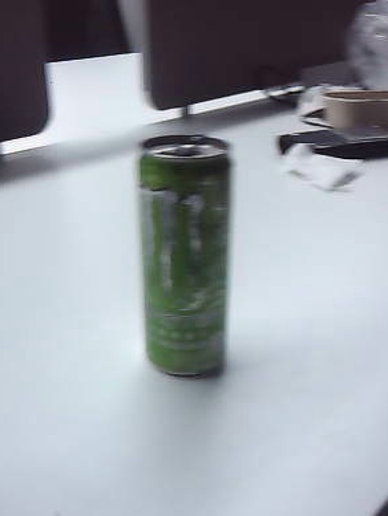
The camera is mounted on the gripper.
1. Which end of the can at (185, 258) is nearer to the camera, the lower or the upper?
upper
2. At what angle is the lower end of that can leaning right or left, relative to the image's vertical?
0 deg
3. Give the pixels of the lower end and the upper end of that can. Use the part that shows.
(185, 376) and (184, 136)
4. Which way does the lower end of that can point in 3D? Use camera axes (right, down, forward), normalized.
x=0.00, y=0.91, z=0.40
